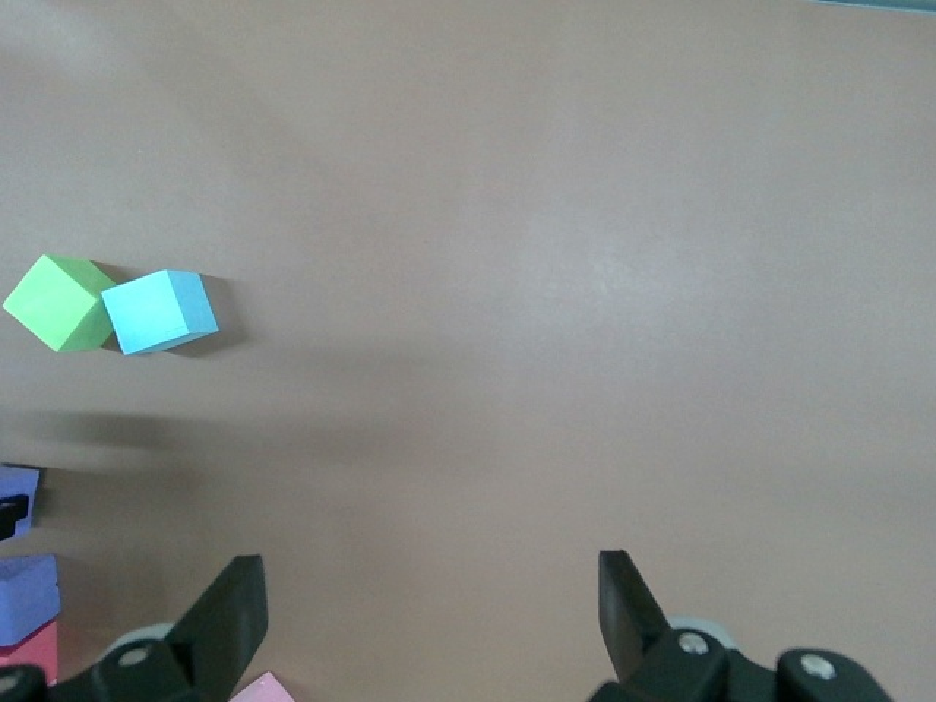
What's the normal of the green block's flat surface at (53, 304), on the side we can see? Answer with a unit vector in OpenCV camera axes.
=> (-0.02, 0.06, -1.00)
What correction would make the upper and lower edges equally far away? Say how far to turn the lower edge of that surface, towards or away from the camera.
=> 0 degrees
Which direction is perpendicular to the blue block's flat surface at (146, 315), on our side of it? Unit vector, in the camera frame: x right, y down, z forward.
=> (0.02, 0.10, -0.99)
